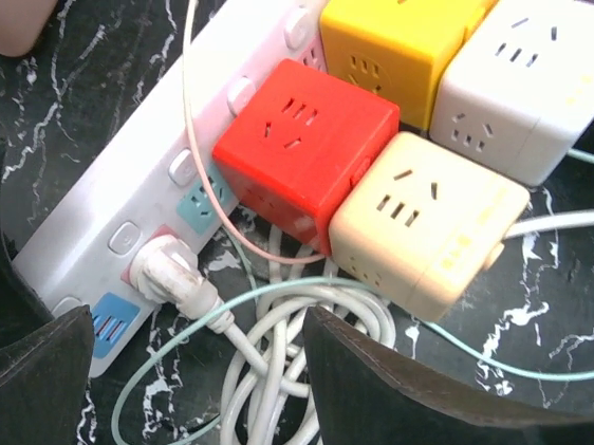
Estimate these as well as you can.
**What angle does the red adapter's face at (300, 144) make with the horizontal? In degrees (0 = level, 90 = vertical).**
13°

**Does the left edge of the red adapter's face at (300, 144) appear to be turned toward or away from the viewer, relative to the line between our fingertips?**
away

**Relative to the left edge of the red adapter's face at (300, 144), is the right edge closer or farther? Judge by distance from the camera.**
closer

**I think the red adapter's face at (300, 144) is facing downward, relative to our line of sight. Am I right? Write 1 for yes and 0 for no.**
0

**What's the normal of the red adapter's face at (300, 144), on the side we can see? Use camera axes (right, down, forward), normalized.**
x=-0.13, y=-0.35, z=-0.93

